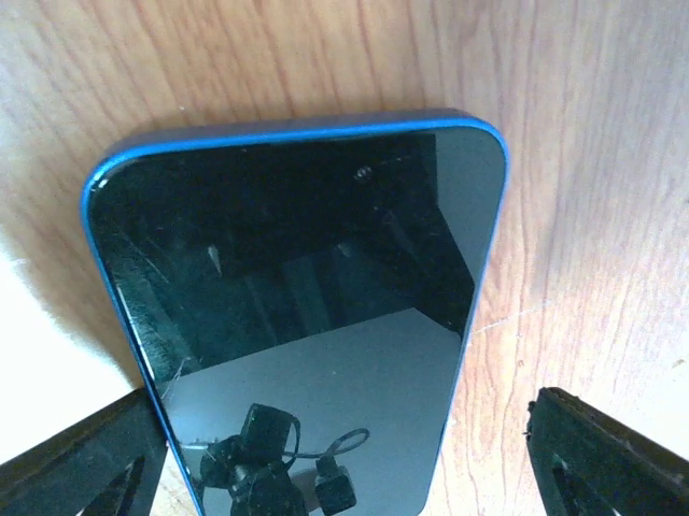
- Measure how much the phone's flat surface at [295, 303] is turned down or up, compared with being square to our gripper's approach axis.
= 7° down
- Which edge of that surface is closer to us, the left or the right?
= the left edge
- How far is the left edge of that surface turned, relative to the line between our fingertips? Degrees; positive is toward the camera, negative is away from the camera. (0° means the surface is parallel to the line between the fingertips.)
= 18
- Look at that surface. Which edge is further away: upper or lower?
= the lower edge
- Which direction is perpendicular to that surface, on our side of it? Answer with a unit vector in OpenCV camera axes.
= (0.31, 0.50, -0.81)
